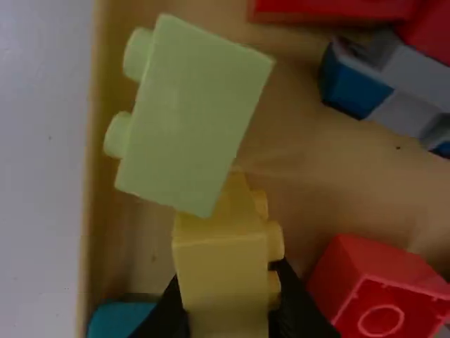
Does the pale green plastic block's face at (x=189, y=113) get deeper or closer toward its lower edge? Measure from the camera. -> Deeper.
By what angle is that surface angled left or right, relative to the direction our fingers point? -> 0 deg.
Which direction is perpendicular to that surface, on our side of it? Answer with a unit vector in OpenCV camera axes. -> x=-0.02, y=0.36, z=-0.93
